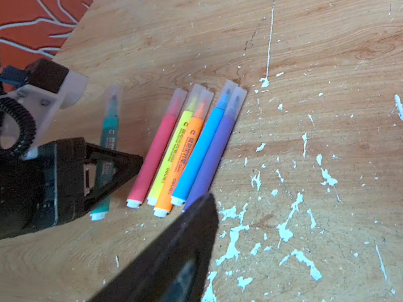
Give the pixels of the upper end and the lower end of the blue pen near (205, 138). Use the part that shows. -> (232, 81) and (174, 205)
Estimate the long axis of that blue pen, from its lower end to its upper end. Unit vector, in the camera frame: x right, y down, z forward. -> x=0.38, y=-0.92, z=0.14
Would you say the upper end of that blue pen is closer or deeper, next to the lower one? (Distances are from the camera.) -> Deeper.
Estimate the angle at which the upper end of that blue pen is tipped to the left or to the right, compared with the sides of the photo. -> 25° to the right.
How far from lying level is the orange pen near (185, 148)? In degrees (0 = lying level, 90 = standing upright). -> 2°.
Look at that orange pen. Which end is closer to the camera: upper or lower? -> The lower end.
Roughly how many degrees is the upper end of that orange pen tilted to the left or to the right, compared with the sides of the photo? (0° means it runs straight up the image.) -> 23° to the right.
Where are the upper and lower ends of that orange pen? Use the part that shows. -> (209, 90) and (157, 216)
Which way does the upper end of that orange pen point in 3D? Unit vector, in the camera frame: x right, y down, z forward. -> x=0.30, y=-0.92, z=0.25
